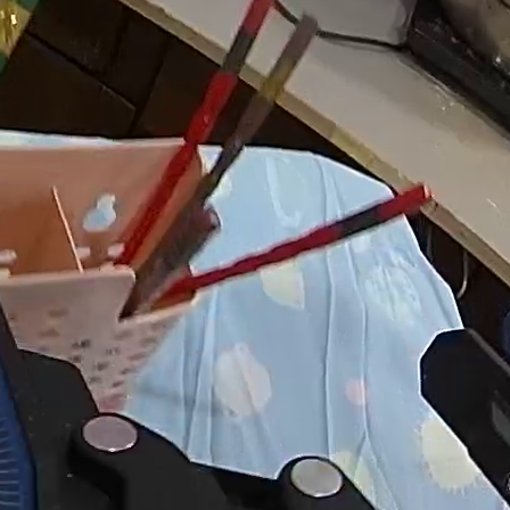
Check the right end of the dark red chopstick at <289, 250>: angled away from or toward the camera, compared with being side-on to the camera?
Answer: Toward the camera.
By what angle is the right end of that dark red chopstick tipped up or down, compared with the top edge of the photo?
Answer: 21° up.
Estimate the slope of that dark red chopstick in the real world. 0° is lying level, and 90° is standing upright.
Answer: 58°.
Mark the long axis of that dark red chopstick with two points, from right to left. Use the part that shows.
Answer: <428, 192> and <145, 299>
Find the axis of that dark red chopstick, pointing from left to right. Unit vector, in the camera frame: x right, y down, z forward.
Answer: [0.85, -0.28, -0.45]
